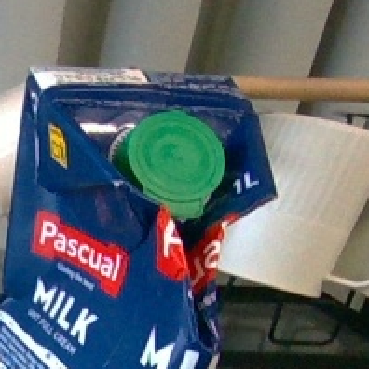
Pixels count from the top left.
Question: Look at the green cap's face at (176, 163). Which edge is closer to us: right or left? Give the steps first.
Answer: Normal (right, down, forward): x=0.37, y=-0.54, z=-0.75
Result: Left.

